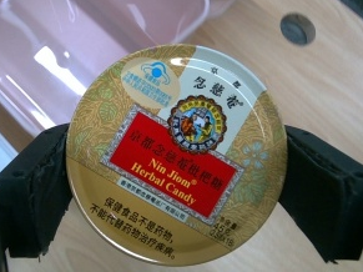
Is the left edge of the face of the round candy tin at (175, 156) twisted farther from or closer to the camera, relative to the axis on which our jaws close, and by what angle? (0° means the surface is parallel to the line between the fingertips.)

closer by 1°

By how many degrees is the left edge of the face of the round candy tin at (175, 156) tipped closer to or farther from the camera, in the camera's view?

closer by 7°

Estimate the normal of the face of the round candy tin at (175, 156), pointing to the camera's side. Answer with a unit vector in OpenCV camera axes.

x=0.15, y=0.05, z=-0.99

